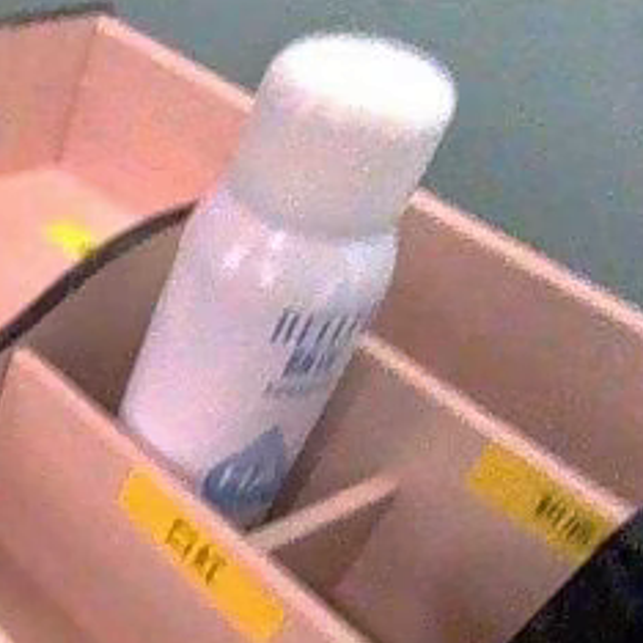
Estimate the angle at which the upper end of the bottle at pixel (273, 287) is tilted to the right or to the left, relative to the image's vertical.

24° right.

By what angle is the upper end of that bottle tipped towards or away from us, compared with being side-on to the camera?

23° towards.

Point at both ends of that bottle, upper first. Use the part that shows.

(385, 39) and (177, 500)

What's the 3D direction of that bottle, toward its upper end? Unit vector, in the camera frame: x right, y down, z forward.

[0.36, -0.85, -0.39]

